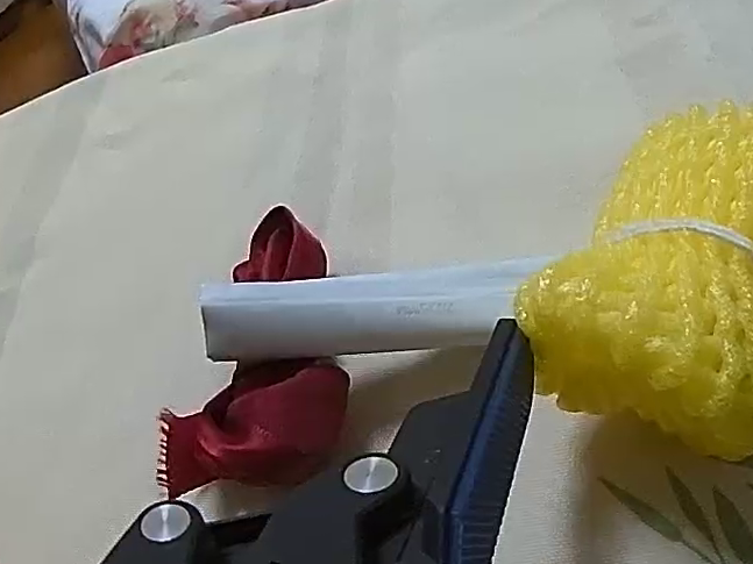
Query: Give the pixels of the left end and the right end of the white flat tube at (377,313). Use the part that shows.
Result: (201,331) and (555,289)
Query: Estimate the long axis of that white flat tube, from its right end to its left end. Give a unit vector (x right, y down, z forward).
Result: [-0.99, 0.12, -0.12]
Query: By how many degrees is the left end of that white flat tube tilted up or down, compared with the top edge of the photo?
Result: down by 7°
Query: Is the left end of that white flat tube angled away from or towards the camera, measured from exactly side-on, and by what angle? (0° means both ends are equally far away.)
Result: towards by 7°
